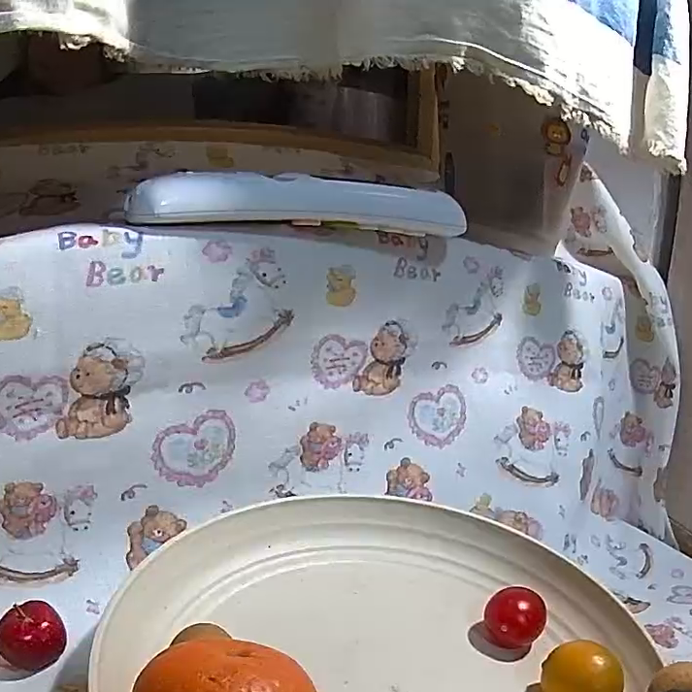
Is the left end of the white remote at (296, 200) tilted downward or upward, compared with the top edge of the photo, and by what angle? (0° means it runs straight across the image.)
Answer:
up by 3°
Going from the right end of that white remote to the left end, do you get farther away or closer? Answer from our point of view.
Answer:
closer
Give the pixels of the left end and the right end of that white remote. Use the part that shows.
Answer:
(123, 204) and (468, 220)
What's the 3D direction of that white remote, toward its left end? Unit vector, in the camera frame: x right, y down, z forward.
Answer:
(-0.89, 0.03, -0.45)
